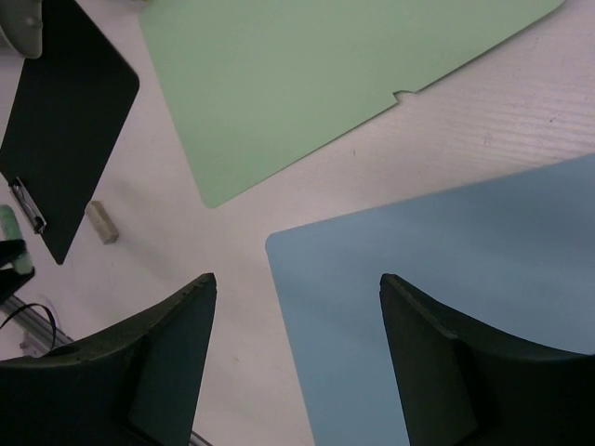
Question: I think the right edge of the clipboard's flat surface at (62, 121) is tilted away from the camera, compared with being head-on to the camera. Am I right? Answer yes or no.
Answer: No.

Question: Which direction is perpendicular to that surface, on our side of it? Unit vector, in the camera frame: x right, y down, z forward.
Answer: x=-0.52, y=0.12, z=-0.85

